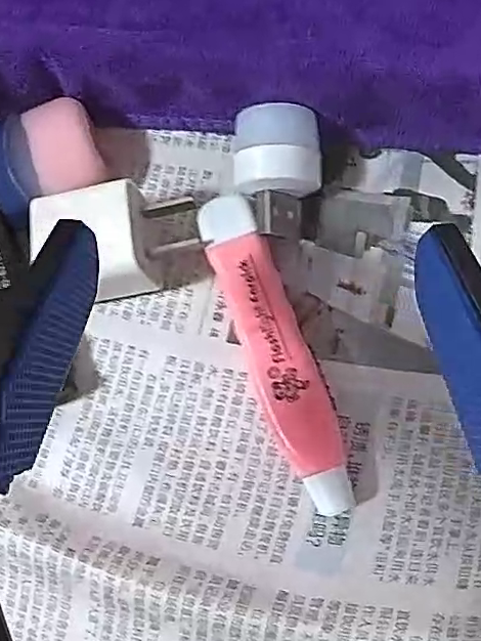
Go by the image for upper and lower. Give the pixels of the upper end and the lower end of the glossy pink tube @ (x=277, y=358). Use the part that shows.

(x=219, y=198) and (x=339, y=514)

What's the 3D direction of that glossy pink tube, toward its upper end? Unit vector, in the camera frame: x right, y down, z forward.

(-0.32, -0.92, 0.25)

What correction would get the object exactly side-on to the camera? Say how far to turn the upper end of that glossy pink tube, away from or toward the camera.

Turn it toward the camera by 11°

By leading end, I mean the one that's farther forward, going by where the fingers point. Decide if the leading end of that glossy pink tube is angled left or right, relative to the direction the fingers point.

Left

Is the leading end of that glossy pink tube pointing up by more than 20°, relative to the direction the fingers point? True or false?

True

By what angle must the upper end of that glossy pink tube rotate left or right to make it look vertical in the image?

Turn it right by 21°

